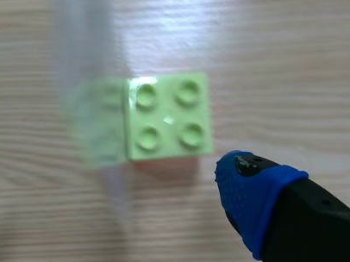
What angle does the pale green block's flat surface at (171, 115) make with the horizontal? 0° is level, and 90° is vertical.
4 deg
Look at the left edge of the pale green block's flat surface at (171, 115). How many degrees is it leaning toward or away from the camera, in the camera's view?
Toward the camera by 6 deg
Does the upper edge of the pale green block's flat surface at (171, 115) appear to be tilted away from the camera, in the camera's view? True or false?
True
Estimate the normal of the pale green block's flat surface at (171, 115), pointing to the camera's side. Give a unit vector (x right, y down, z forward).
[0.11, -0.10, -0.99]
